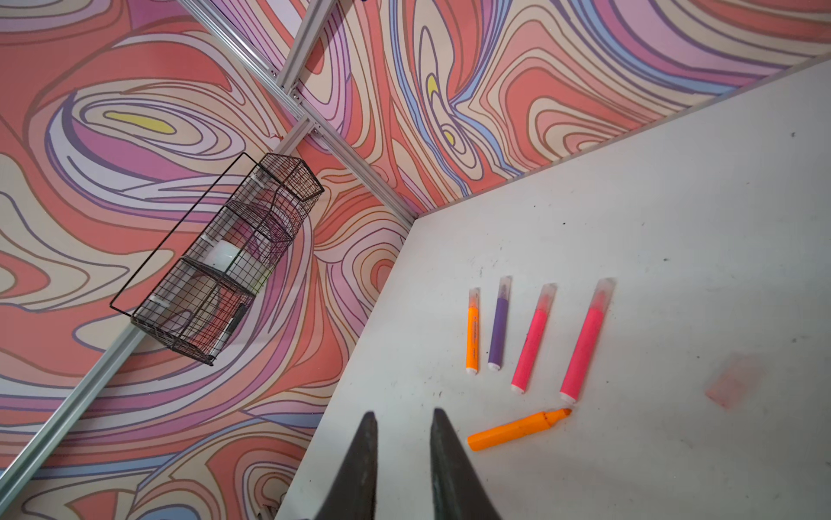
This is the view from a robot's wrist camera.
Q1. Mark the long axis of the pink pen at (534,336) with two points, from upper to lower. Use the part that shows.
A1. (551,283) and (516,391)

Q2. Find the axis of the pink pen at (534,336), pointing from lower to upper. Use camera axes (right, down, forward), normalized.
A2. [0.45, -0.81, 0.37]

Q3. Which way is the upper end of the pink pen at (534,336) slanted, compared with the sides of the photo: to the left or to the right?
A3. To the right

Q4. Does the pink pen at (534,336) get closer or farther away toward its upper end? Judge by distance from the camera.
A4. Farther away

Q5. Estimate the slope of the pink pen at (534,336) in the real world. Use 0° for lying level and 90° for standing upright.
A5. 0 degrees

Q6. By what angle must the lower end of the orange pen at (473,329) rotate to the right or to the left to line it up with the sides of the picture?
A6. Turn it to the right by 1 degree

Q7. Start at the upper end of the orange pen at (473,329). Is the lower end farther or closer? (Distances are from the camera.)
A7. Closer

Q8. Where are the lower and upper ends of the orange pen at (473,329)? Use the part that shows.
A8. (472,374) and (474,287)

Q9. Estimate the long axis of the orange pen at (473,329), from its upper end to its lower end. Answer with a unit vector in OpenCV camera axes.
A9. [-0.15, 0.71, -0.69]

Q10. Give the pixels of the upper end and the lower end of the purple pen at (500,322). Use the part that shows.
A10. (506,275) and (493,370)

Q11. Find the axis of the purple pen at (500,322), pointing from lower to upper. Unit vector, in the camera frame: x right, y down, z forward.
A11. [0.28, -0.77, 0.57]

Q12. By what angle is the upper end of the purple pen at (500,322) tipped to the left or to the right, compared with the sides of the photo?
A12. To the right by 7 degrees

